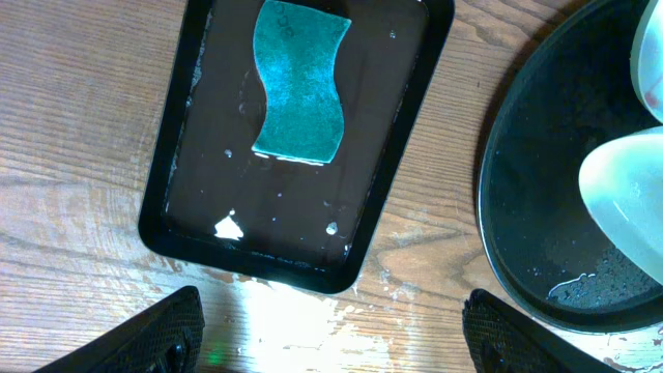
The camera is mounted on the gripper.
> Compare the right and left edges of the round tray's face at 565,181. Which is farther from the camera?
Right.
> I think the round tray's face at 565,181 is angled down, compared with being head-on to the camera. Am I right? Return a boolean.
True
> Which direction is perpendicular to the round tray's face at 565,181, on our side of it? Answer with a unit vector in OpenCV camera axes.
(0.11, 0.24, -0.96)
